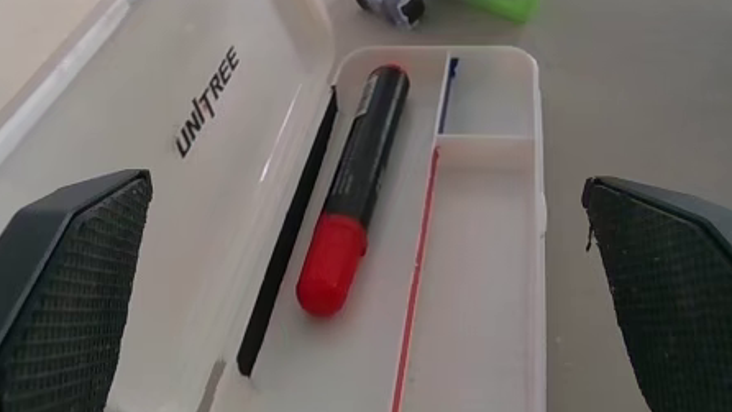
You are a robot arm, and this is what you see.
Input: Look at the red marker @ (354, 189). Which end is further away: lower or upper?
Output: Upper
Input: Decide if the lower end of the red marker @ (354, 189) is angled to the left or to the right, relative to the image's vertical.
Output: Left
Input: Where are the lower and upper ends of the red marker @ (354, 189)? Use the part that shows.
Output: (314, 315) and (393, 65)
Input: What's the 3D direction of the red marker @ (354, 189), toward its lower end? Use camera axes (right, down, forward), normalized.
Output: [-0.21, 0.73, -0.65]
